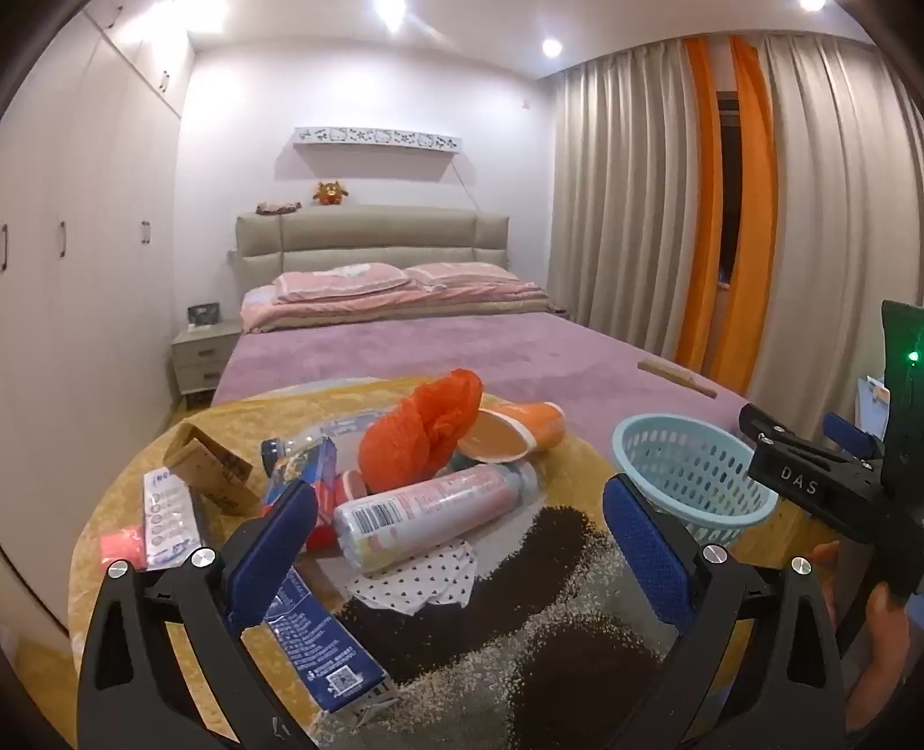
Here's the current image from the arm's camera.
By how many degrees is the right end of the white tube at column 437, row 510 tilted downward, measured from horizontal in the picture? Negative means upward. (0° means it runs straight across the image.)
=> -20
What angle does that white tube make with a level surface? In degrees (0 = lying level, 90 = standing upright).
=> 9 degrees
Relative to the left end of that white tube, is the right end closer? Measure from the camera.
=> nope
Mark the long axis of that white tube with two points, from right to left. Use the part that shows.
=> column 534, row 471 and column 339, row 544
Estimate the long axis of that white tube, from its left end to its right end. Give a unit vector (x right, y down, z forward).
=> x=0.77, y=-0.09, z=0.64
